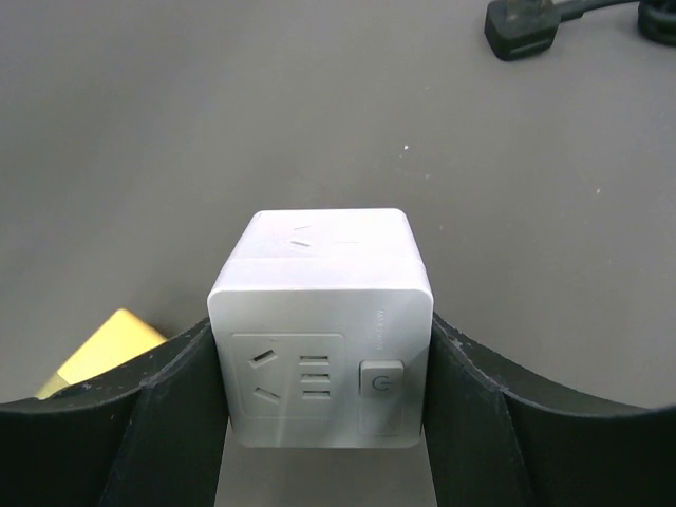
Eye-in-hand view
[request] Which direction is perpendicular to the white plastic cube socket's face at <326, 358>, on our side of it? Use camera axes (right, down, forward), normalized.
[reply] [-0.04, 0.38, -0.92]
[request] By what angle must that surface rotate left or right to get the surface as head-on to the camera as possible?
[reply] Turn it right by 5 degrees
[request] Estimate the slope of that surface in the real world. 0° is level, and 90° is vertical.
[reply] 47 degrees
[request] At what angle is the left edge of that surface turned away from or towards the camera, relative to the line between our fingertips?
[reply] Away from the camera by 3 degrees
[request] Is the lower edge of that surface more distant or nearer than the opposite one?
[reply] More distant
